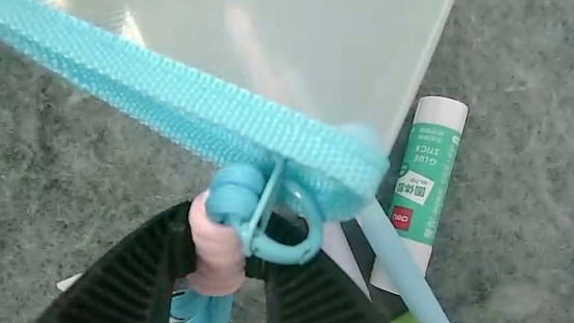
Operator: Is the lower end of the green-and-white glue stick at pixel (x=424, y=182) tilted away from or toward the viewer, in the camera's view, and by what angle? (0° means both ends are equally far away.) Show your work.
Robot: Ends: lower (x=406, y=268); upper (x=443, y=97)
Axis, upper to lower (right, down, forward): [-0.24, 0.97, -0.10]
Result: Toward by 7°.
